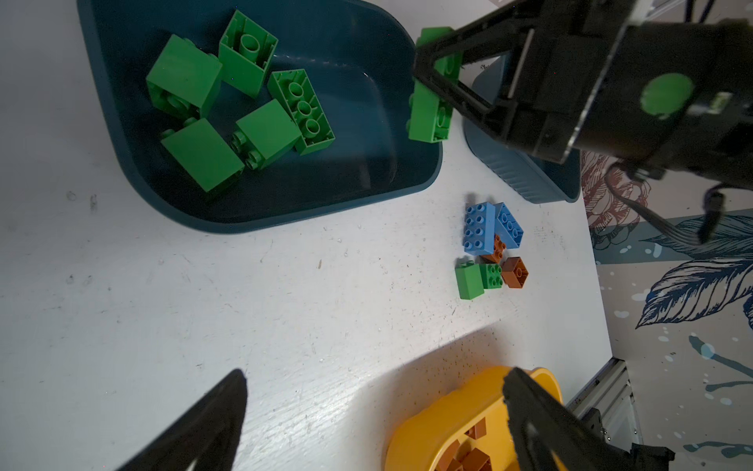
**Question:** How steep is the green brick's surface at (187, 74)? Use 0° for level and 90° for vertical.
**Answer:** 2 degrees

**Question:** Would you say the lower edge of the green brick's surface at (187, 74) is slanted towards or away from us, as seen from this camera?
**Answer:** Towards us

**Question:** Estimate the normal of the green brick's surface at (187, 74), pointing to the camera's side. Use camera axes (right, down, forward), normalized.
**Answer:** [0.58, -0.11, -0.81]

